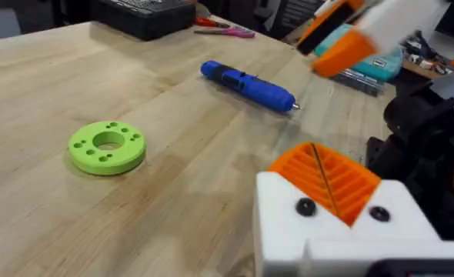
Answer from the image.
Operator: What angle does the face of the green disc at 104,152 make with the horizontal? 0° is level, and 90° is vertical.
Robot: 1°
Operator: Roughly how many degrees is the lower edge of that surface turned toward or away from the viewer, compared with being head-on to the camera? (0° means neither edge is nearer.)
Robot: toward by 47°
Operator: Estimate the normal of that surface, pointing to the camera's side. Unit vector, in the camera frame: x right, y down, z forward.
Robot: [0.20, -0.77, -0.61]
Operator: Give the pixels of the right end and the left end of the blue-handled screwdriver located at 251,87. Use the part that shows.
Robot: 299,109 and 202,65
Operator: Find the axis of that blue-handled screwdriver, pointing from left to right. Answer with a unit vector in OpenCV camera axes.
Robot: [0.84, 0.44, -0.31]
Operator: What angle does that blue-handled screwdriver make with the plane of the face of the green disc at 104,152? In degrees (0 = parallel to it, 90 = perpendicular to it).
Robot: 1°
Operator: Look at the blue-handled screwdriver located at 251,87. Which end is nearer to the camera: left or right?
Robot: right
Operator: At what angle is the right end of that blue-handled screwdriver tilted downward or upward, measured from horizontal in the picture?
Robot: down by 24°
